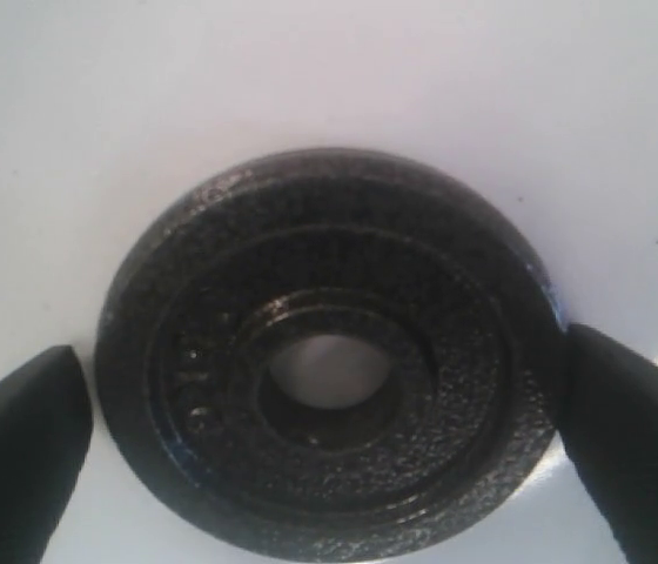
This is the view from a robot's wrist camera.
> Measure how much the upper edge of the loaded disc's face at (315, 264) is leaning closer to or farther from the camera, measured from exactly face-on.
19 deg closer to the camera
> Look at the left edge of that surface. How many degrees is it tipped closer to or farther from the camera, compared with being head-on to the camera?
1 deg closer to the camera
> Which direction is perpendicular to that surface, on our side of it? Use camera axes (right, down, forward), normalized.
[0.04, 0.36, -0.93]
